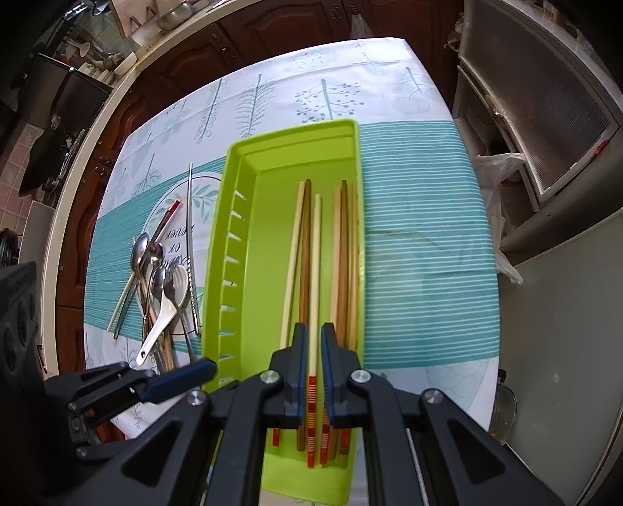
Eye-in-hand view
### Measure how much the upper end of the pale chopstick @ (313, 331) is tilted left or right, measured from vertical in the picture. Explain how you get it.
Ends: upper (316, 193); lower (310, 467)
Result: 1 degree right

